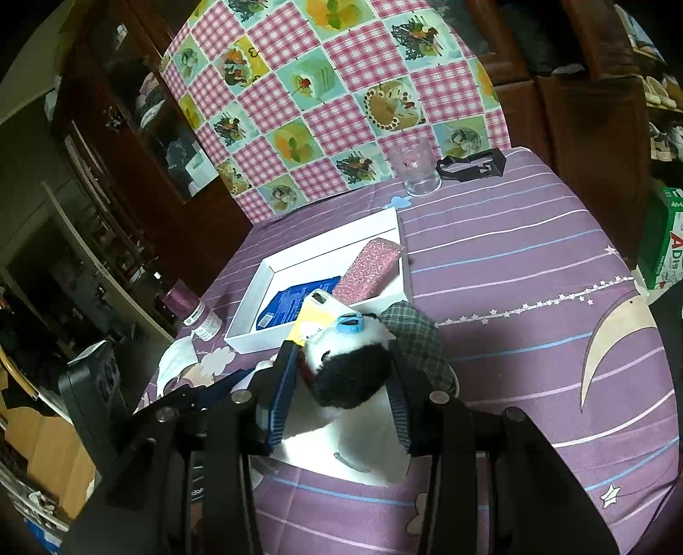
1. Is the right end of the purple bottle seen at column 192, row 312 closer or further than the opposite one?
Further.
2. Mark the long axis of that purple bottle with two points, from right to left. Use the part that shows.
column 216, row 334 and column 169, row 289
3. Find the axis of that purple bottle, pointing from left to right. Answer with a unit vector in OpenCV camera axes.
[0.52, 0.70, 0.49]
